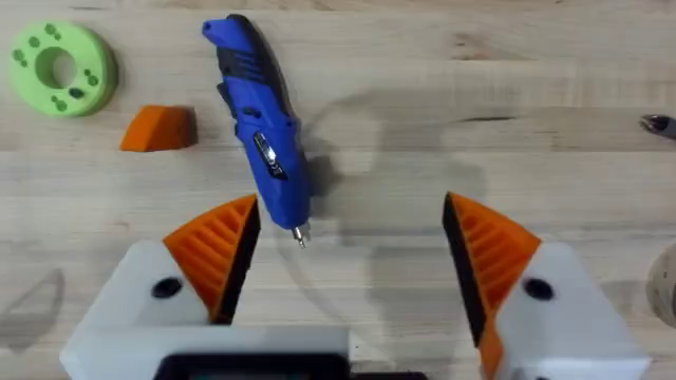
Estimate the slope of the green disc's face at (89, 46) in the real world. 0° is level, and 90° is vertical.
0 degrees

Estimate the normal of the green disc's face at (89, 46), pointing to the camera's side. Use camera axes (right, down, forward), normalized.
(0.03, 0.15, -0.99)

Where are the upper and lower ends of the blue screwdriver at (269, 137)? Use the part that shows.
(229, 15) and (305, 246)

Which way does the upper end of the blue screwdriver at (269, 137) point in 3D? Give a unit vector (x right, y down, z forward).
(-0.30, -0.95, -0.09)

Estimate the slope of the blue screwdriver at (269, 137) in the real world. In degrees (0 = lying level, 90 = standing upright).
3 degrees

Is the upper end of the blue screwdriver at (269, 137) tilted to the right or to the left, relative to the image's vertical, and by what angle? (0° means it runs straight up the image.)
to the left by 18 degrees

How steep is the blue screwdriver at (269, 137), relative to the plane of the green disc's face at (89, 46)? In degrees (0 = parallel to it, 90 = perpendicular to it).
4 degrees

